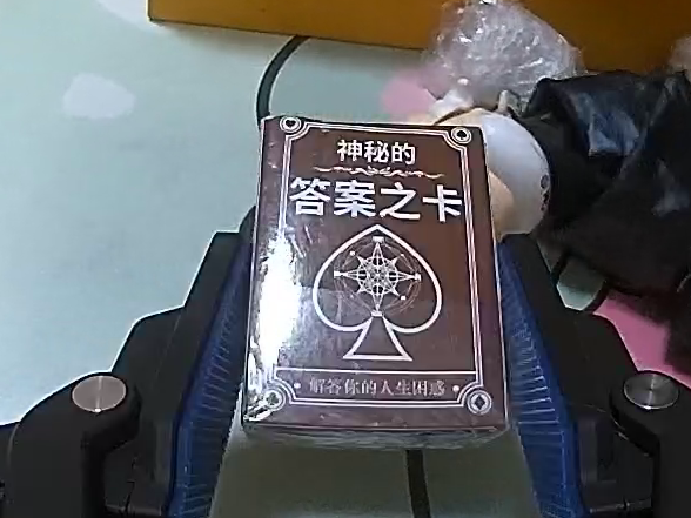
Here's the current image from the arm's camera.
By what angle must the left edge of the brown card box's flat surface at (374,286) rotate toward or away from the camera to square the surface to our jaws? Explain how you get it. Normal (right, down, forward): x=0.07, y=-0.37, z=-0.93
Line between the fingertips: x=1.00, y=0.01, z=-0.01
Result: turn it away from the camera by 5 degrees
